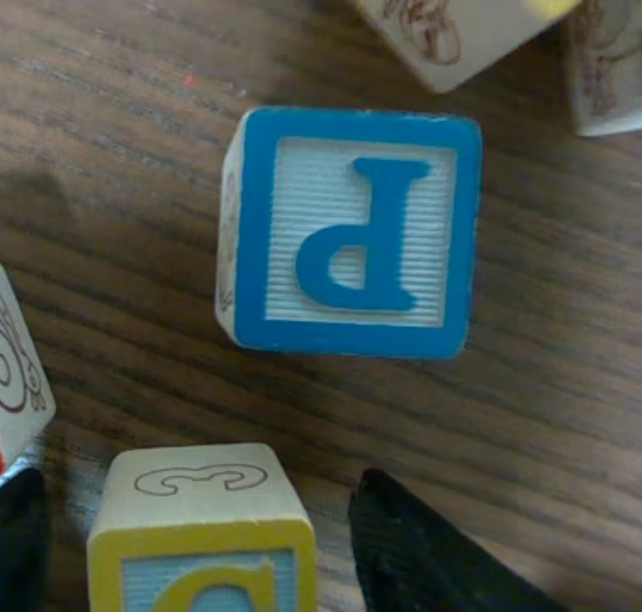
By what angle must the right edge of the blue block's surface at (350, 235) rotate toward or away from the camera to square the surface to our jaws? turn it 1 degree toward the camera
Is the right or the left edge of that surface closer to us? the left edge
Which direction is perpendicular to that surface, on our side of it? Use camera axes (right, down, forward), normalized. (0.23, 0.07, -0.97)
